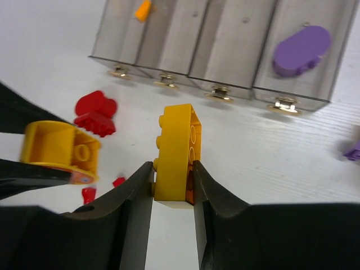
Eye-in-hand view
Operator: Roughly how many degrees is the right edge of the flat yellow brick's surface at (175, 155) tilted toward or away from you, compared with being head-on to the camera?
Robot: 18° toward
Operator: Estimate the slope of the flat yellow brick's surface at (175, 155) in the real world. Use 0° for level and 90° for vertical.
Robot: 23°
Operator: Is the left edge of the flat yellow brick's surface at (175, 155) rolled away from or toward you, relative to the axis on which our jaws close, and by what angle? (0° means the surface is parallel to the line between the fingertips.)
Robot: 15° away
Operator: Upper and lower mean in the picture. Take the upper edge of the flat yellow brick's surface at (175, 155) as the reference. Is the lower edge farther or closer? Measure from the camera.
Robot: closer
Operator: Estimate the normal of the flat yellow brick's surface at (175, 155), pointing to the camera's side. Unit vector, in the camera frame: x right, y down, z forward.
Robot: x=-0.28, y=-0.43, z=-0.86
